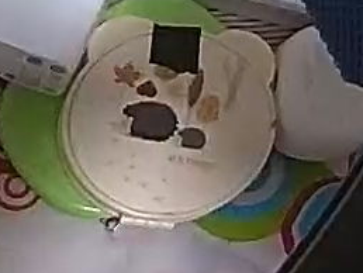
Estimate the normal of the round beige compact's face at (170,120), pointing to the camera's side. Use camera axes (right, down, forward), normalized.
[0.28, -0.28, -0.92]

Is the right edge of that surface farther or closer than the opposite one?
Farther

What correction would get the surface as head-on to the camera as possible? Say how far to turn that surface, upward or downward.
Turn it 18 deg downward

